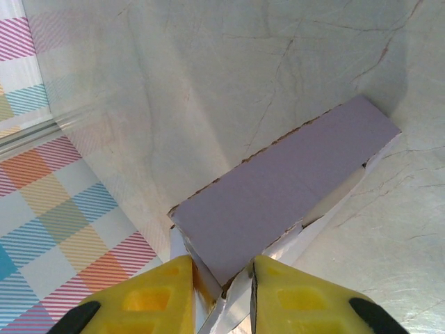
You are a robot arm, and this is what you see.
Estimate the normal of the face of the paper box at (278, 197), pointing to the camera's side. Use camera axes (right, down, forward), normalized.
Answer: (0.26, -0.52, -0.82)
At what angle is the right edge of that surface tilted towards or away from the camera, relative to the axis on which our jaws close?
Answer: Away by 15°.
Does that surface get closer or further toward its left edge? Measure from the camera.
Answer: Closer.
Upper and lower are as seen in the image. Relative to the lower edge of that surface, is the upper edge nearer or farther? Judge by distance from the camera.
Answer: Farther.
